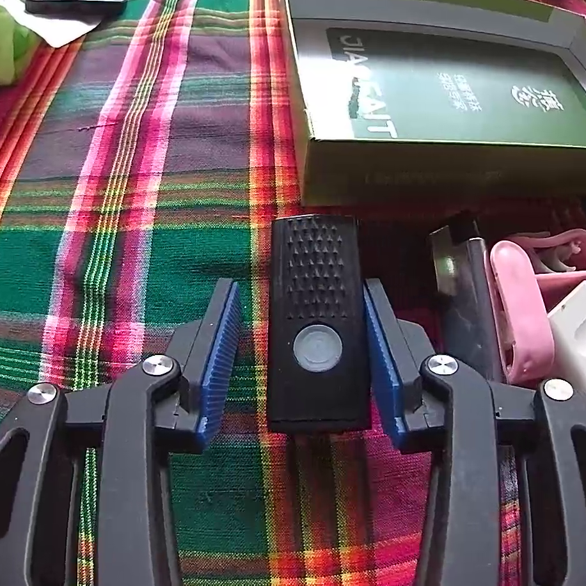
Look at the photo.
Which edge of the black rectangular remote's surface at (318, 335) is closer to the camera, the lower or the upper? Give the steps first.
Normal (right, down, forward): (-0.06, -0.33, -0.94)
Result: Lower
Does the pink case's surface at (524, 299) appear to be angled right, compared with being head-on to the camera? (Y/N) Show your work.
Normal (right, down, forward): (0.14, -0.38, -0.91)
Result: Y
